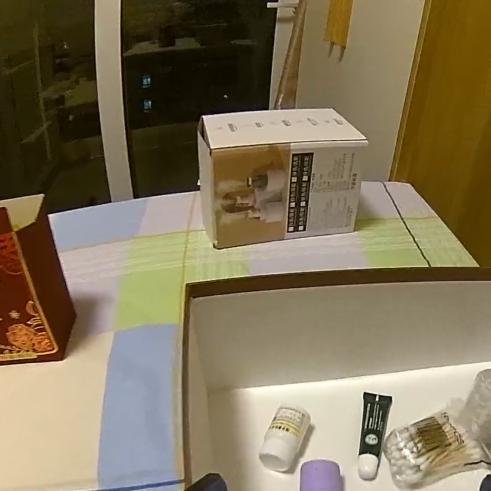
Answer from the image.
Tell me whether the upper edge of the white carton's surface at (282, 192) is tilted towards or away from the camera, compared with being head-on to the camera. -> towards
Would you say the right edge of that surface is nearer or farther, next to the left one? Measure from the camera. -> farther
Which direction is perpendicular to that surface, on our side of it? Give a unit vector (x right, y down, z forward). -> x=0.19, y=0.54, z=-0.82
